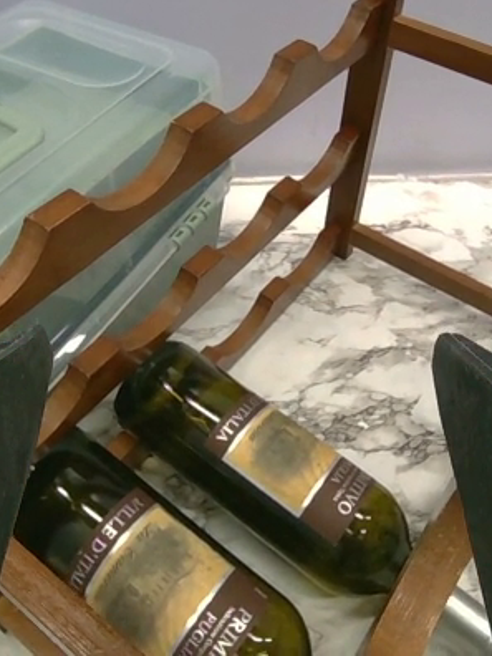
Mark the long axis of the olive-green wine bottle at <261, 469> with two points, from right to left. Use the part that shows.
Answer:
<398, 575> and <134, 371>
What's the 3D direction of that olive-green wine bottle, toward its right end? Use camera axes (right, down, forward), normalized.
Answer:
x=0.79, y=0.55, z=-0.29
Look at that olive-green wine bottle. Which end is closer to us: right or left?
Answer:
the right end
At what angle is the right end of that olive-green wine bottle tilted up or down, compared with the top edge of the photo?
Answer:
38 degrees down
